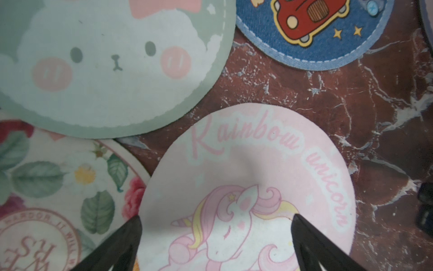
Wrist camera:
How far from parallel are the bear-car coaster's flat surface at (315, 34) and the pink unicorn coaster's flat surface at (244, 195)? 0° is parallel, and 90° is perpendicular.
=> 0 degrees
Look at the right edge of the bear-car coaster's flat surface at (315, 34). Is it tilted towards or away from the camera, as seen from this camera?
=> away
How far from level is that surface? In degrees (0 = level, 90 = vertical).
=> 1 degree
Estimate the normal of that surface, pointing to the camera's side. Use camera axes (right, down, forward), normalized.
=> [0.17, 0.02, -0.99]
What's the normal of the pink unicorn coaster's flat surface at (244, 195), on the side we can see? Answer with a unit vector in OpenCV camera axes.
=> [0.17, 0.01, -0.99]
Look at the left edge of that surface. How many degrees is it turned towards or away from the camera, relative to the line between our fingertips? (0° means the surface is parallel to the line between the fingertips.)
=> 10 degrees towards
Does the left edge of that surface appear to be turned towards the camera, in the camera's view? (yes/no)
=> yes
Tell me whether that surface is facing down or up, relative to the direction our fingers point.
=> up
